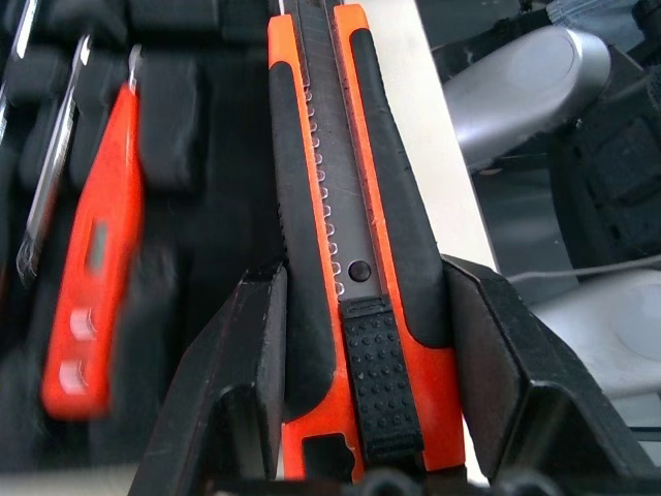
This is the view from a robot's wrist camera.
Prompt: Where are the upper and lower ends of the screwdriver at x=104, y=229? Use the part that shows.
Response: x=140, y=46 and x=70, y=418

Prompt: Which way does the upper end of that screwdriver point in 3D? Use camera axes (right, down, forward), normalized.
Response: x=-0.04, y=-0.92, z=0.38

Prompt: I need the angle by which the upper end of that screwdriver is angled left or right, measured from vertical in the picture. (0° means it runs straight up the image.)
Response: 11° right

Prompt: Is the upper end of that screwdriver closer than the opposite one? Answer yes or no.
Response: no

